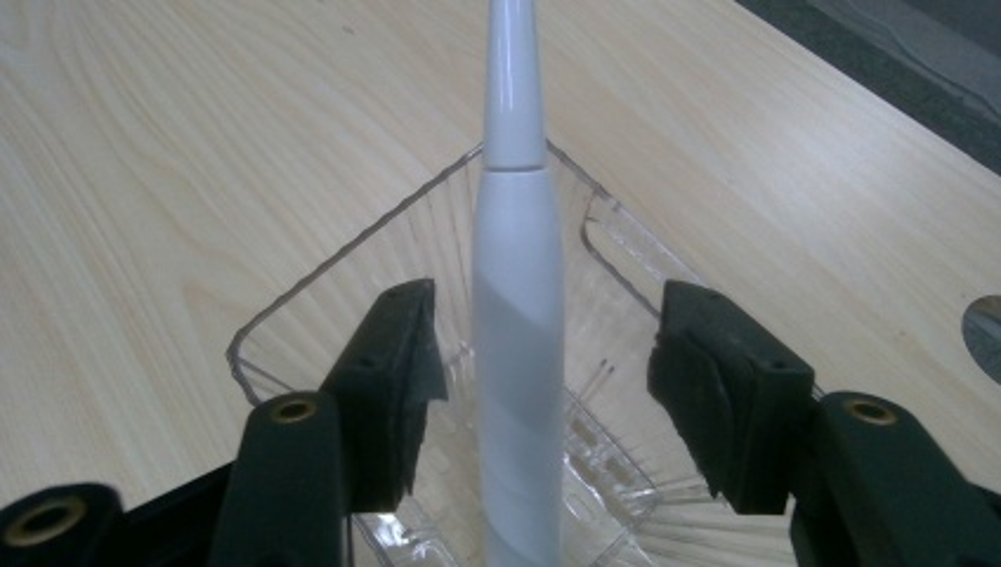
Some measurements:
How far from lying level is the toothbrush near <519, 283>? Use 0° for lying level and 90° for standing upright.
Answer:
40°.
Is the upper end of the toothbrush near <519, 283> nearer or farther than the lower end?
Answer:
Nearer.
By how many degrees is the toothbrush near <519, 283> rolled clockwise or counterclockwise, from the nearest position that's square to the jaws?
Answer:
Counterclockwise by 3°.
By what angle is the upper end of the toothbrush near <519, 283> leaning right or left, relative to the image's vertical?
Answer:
Left by 2°.
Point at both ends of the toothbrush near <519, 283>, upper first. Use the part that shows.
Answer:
<510, 0> and <527, 566>
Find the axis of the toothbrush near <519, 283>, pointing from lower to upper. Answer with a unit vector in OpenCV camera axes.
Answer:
[-0.04, -0.96, -0.28]
